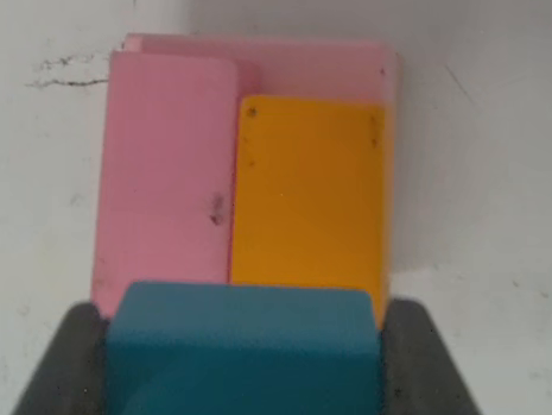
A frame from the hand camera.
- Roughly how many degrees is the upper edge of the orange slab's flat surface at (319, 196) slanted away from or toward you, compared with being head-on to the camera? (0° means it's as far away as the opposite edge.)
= 8 degrees toward.
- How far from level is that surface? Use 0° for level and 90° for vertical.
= 3 degrees.
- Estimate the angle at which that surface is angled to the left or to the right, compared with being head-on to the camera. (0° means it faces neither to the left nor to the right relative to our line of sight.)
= 7 degrees left.
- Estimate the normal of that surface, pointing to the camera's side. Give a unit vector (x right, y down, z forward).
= x=-0.18, y=0.16, z=-0.97
